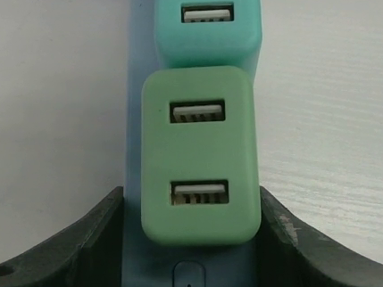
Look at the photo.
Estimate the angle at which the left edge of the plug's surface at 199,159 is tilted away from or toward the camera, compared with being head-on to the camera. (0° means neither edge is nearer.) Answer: Away from the camera by 1 degree
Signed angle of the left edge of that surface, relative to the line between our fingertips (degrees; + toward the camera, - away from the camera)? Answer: -1
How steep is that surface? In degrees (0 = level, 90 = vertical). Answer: 7 degrees
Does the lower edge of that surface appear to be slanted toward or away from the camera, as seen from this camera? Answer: Toward the camera
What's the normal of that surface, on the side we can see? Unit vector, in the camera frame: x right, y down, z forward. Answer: [-0.04, -0.20, -0.98]
